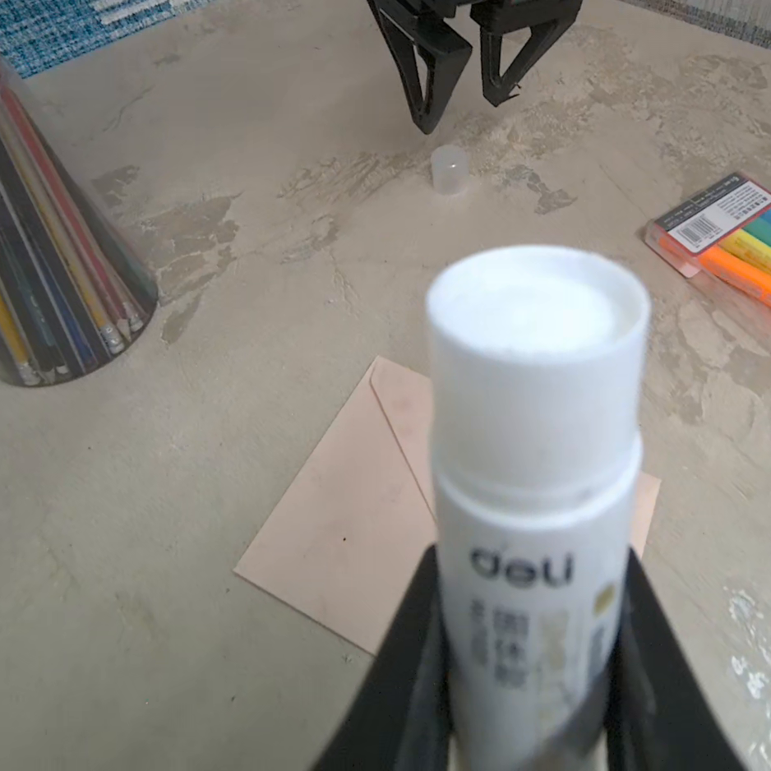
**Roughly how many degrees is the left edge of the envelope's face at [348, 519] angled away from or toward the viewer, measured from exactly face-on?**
away by 14°

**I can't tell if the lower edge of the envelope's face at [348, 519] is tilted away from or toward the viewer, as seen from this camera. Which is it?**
toward

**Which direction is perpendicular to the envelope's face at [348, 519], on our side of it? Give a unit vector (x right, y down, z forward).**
(-0.18, -0.51, -0.84)

